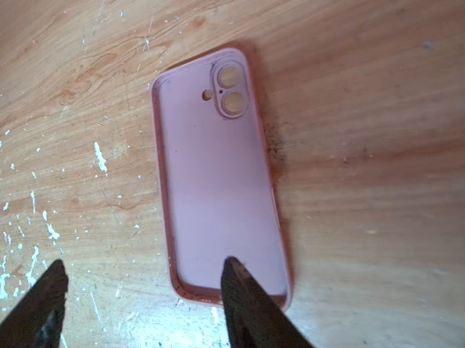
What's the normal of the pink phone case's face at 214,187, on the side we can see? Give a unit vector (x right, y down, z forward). x=-0.22, y=0.02, z=-0.98
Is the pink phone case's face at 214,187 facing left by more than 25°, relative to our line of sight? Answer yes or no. no
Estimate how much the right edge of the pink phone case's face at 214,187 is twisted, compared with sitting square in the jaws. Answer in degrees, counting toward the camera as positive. 32
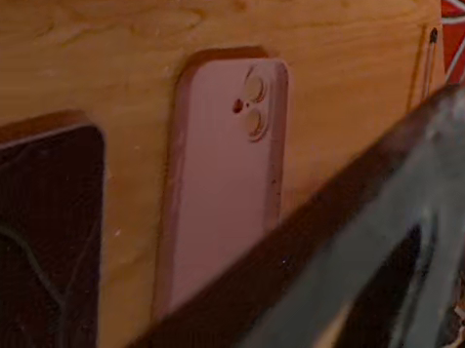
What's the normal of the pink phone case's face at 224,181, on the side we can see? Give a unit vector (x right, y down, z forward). x=0.79, y=-0.07, z=-0.61
